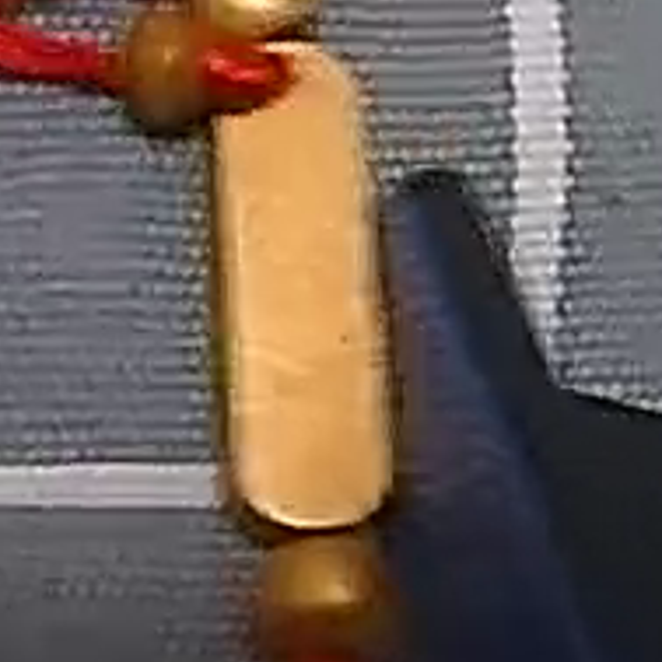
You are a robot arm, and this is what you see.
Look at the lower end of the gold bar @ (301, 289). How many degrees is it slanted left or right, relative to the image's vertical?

2° right.

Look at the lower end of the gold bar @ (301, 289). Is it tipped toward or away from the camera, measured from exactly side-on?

Toward the camera.

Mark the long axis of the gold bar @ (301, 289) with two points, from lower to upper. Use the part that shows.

(309, 533) and (291, 45)

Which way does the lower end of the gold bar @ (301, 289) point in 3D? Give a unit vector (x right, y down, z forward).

[0.05, 0.96, -0.28]

